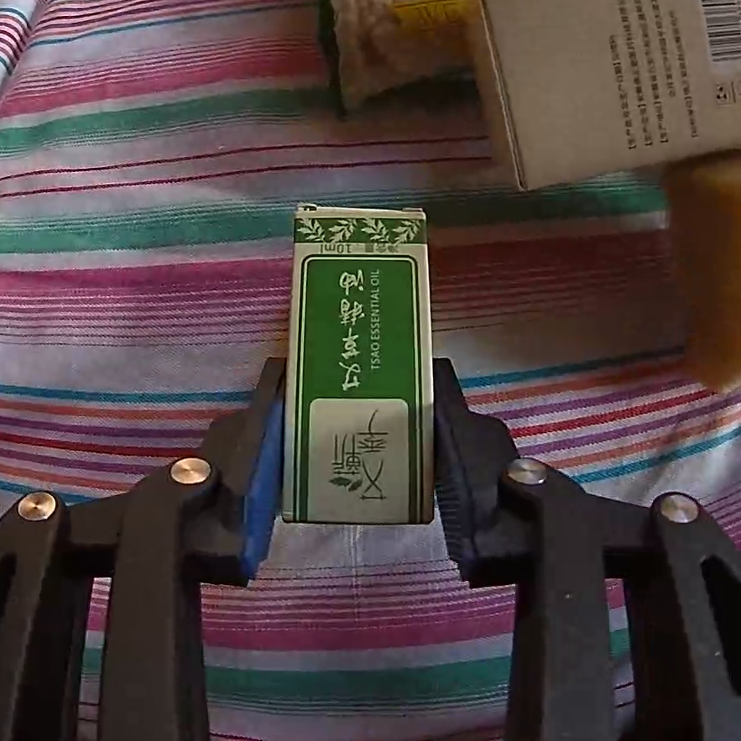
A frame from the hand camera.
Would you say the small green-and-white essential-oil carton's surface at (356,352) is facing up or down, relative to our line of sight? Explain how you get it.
Normal (right, down, forward): [-0.01, -0.18, -0.98]
Result: Up.

